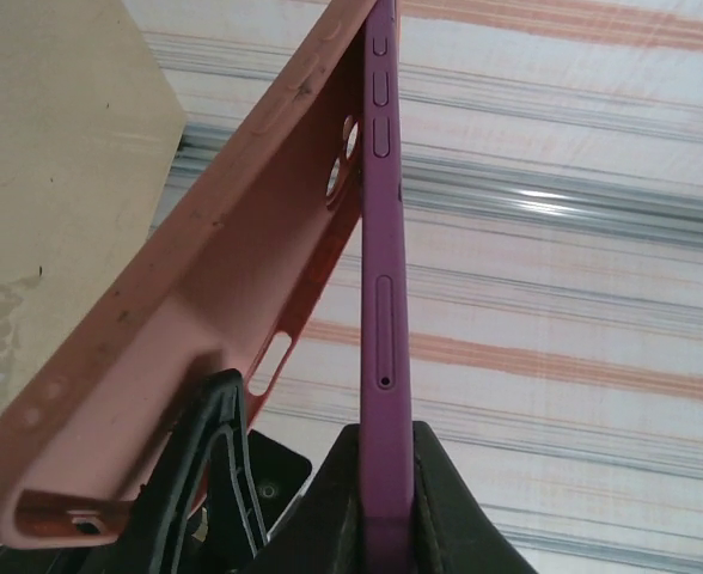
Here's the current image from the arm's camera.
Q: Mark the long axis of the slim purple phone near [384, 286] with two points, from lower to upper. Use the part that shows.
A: [388, 573] and [379, 0]
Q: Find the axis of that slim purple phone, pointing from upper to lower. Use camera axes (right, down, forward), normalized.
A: x=-0.01, y=0.91, z=-0.42
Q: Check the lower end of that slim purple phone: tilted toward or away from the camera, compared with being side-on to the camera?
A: toward the camera
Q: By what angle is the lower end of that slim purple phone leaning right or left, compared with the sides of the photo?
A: right by 1°
